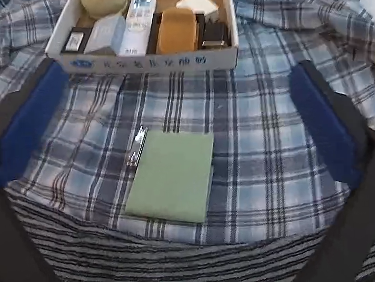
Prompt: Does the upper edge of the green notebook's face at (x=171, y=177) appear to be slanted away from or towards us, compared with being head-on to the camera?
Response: away from us

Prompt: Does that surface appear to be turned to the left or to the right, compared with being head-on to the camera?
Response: to the left

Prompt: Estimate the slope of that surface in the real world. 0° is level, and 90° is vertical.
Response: 5°

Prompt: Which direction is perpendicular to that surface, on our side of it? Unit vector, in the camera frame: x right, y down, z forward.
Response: [-0.09, -0.53, -0.84]

